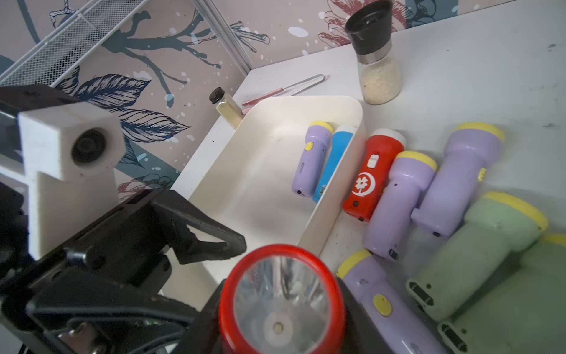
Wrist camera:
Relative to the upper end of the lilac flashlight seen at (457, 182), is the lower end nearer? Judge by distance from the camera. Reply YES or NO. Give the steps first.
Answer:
Ends: lower (430, 232); upper (488, 124)
Axis, upper to lower (right, down, forward): (-0.57, 0.82, -0.10)
Result: YES
